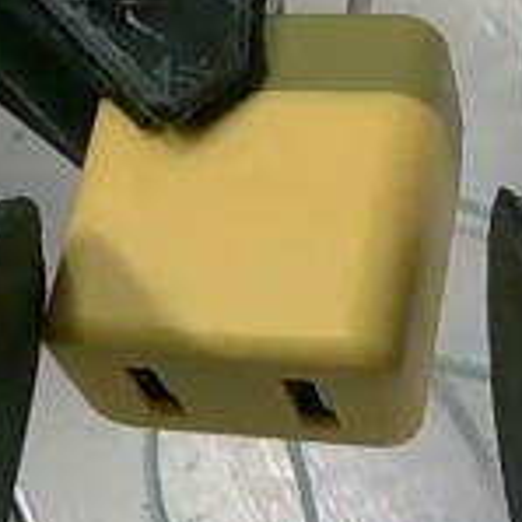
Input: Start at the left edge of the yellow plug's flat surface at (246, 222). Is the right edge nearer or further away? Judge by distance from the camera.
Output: Nearer
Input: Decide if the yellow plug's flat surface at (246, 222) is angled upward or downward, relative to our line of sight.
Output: Up
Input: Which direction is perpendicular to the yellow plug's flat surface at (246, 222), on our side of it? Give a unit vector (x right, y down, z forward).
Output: (-0.20, -0.38, -0.90)
